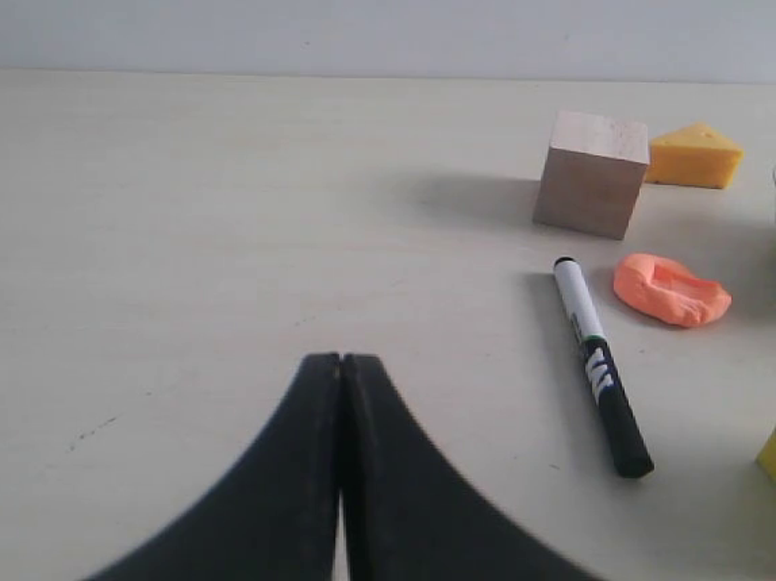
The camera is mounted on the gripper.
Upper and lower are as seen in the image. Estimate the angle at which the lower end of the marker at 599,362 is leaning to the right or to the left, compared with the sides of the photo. Right by 19 degrees
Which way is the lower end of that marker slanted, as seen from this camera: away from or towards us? Towards
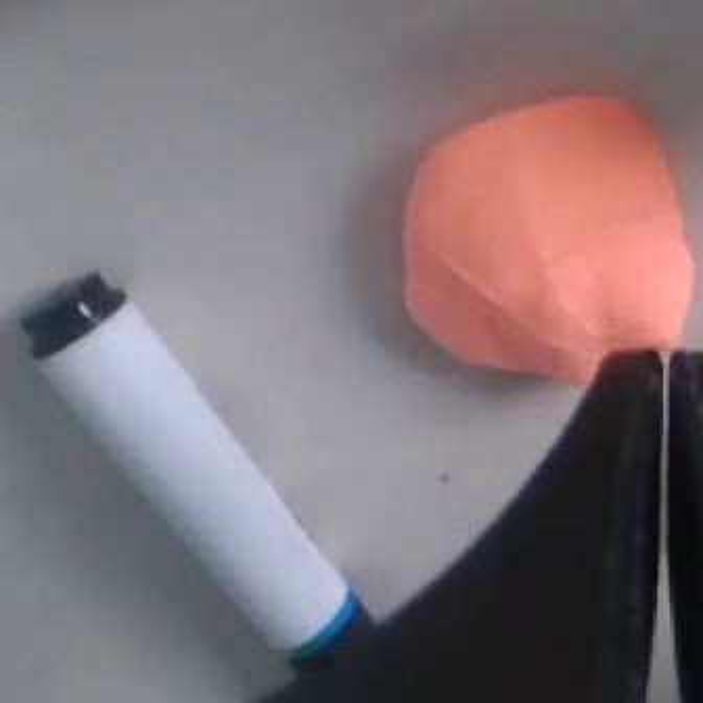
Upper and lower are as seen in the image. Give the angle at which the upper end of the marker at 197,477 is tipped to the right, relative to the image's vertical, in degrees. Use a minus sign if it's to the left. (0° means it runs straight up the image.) -39
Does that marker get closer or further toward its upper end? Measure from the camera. Closer
